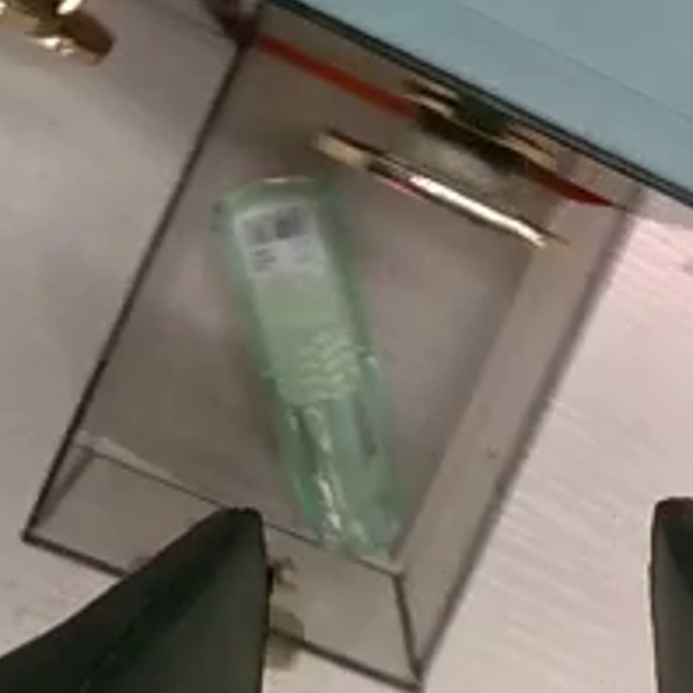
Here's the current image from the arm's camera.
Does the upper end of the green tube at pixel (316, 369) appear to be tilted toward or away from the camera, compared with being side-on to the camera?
toward
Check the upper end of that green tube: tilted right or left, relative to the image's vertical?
left
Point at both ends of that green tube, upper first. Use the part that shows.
(274, 177) and (359, 561)
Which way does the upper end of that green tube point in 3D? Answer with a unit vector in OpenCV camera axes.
(-0.20, -0.93, -0.30)
